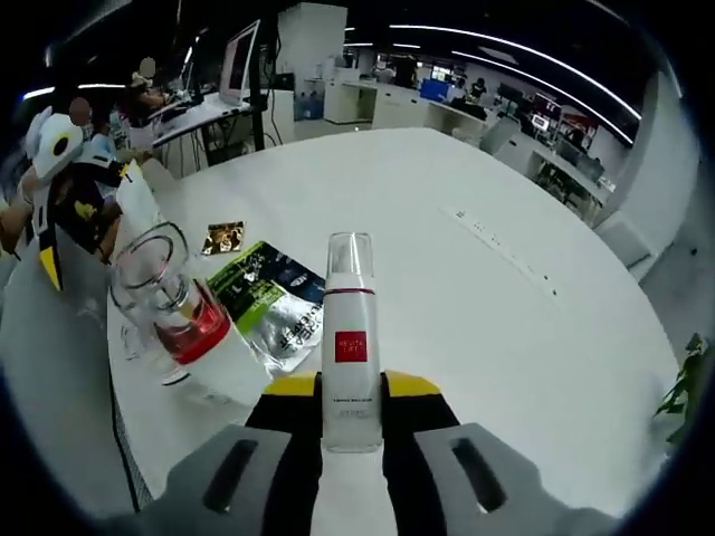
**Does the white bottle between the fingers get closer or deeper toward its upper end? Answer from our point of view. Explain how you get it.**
Ends: upper (349, 233); lower (353, 452)
Axis, lower to upper (right, down, forward): x=-0.03, y=-0.82, z=0.57
Result: deeper

